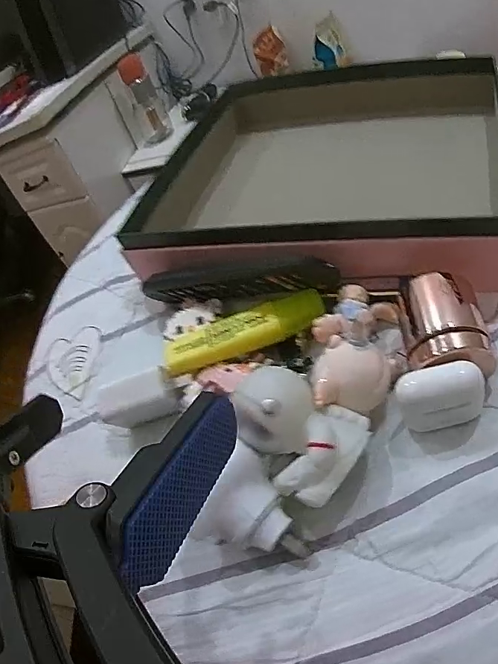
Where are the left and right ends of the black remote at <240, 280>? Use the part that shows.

<142, 288> and <340, 271>

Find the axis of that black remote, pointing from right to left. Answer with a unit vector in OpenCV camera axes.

[-0.83, 0.03, 0.55]

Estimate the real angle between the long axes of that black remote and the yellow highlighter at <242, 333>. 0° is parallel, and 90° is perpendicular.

31 deg.

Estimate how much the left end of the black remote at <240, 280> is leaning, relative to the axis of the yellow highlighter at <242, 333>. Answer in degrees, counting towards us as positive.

-28

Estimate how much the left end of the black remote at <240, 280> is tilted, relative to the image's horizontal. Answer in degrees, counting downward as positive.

5

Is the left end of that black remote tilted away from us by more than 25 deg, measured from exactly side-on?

Yes.

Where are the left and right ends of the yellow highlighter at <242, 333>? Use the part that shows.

<161, 364> and <324, 302>

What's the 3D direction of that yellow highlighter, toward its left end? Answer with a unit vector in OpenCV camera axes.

[-0.93, 0.35, 0.13]

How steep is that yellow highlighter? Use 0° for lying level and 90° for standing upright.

4 deg.

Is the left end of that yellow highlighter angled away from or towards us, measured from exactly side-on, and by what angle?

9 deg away.

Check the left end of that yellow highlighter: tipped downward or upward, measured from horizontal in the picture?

Down.

